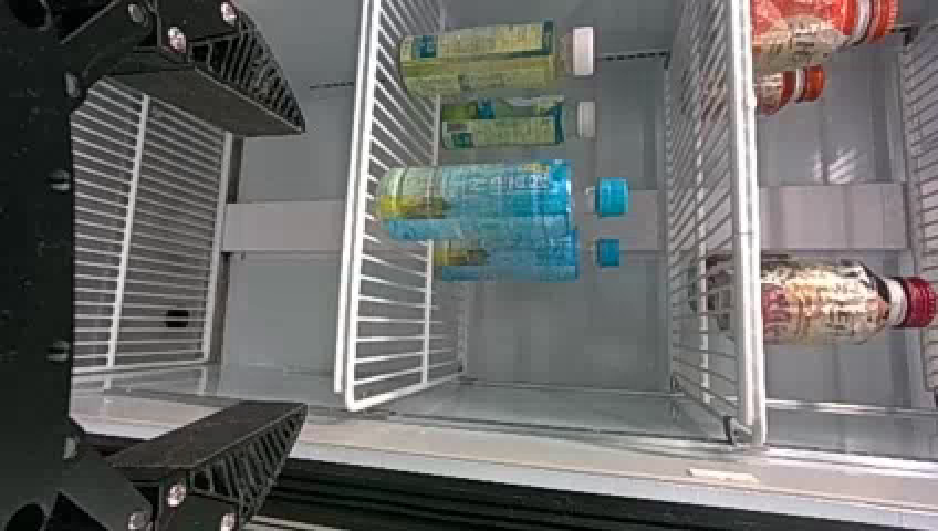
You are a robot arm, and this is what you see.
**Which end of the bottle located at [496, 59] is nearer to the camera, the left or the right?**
right

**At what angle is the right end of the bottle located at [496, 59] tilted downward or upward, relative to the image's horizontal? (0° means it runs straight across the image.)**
up by 5 degrees

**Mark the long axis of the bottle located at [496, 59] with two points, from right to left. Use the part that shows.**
[594, 51] and [400, 67]

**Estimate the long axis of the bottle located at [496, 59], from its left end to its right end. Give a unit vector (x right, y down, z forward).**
(0.97, 0.01, -0.23)

